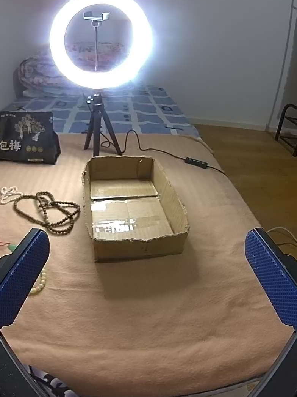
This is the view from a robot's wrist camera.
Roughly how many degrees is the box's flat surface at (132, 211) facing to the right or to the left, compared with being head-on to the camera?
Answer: 5 degrees right
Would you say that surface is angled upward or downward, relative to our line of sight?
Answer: up
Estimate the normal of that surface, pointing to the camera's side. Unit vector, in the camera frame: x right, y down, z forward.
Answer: [0.09, -0.78, -0.62]
